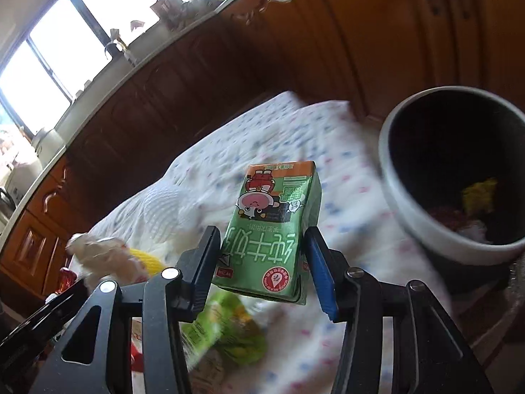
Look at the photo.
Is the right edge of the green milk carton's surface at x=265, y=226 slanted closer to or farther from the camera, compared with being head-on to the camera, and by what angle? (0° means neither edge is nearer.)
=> 16° closer
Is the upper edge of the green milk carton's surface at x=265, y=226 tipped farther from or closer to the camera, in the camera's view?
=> farther
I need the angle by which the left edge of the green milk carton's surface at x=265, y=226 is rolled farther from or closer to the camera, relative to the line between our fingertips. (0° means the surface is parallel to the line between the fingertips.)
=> 15° farther
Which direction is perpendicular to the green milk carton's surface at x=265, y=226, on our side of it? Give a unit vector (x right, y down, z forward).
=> (-0.26, -0.57, -0.78)
